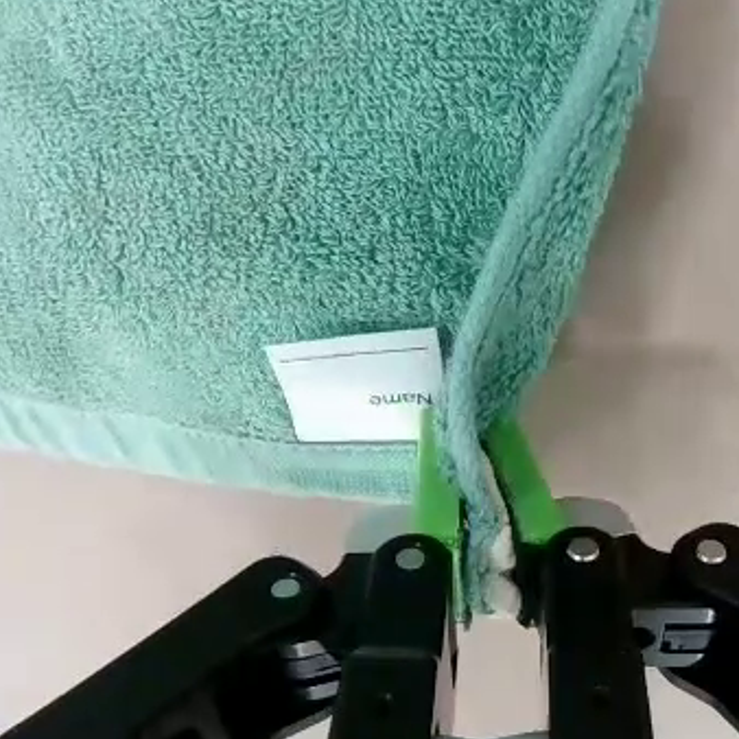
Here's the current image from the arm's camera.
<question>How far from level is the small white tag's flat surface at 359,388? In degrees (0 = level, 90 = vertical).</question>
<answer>3 deg</answer>
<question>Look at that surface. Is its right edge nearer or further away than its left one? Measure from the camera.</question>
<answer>nearer</answer>
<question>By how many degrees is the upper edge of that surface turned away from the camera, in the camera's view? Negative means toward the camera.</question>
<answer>-34</answer>
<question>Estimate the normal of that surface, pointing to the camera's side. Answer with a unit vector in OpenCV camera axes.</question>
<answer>[-0.30, 0.52, -0.80]</answer>
